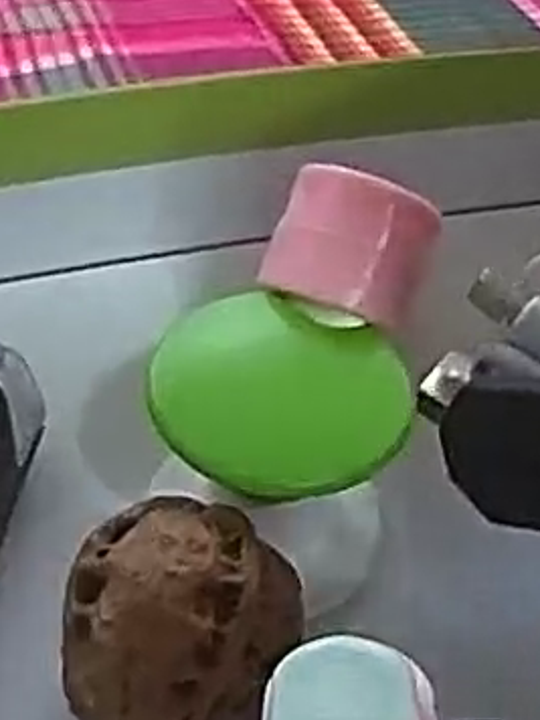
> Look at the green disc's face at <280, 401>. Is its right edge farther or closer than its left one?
Farther
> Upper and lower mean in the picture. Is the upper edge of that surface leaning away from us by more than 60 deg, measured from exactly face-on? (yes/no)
No
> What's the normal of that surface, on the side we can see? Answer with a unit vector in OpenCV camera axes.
[0.14, -0.63, -0.77]
